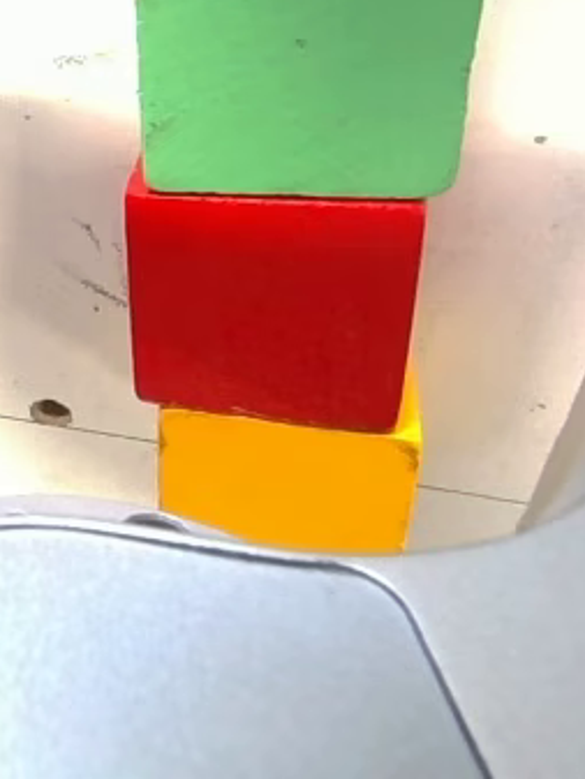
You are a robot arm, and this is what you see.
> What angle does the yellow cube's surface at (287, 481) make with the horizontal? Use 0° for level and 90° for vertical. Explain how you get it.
Normal (right, down, forward): x=-0.01, y=0.67, z=-0.74
Up: x=-0.04, y=0.65, z=-0.76
Result: 2°
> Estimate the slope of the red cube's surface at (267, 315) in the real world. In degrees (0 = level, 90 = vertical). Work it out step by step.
Normal (right, down, forward): x=-0.03, y=0.64, z=-0.76
Up: x=-0.04, y=0.65, z=-0.76
Result: 0°
